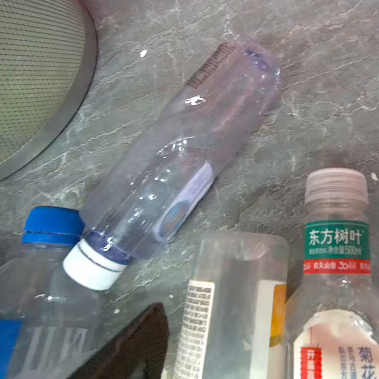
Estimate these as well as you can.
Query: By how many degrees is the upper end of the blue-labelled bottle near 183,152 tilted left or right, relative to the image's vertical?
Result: right by 37 degrees
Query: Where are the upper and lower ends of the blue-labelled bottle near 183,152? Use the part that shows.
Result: 262,44 and 84,285
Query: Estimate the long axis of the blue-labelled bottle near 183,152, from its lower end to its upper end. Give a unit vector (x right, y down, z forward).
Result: x=0.57, y=-0.81, z=-0.08
